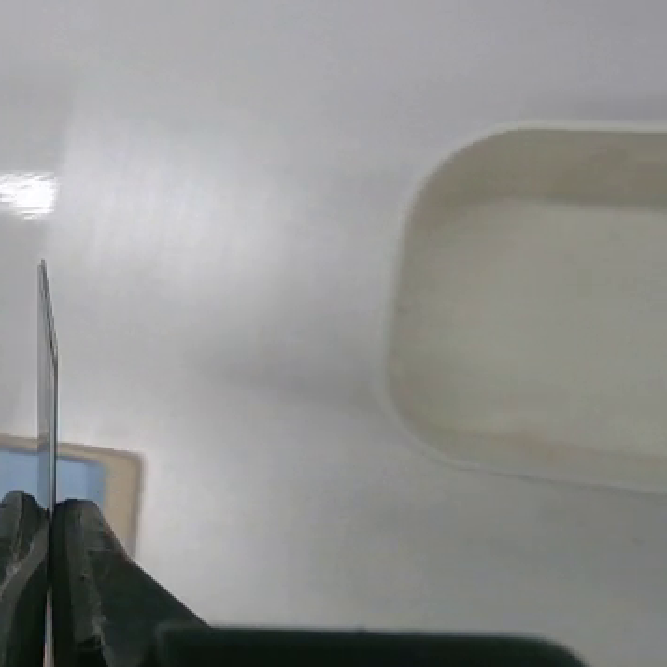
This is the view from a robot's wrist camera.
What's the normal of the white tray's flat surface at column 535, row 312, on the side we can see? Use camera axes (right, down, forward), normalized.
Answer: [-0.01, 0.03, -1.00]
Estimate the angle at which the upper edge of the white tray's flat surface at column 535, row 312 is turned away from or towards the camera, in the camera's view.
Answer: 0°
